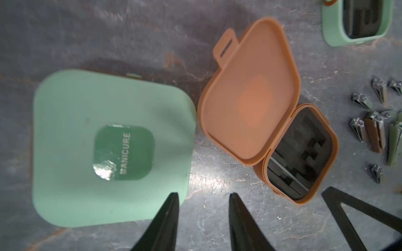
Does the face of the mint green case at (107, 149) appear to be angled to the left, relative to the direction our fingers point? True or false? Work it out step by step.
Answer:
Normal (right, down, forward): (0.29, 0.17, -0.94)
Fingers: (0.01, -0.47, 0.88)
Result: False.
